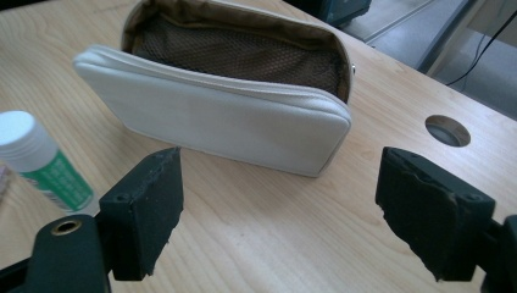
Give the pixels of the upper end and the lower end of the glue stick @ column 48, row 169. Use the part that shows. column 2, row 112 and column 88, row 218
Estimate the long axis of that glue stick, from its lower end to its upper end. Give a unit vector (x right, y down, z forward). x=0.10, y=-0.67, z=-0.74
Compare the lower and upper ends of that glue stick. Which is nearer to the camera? upper
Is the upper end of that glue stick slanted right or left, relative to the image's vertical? left
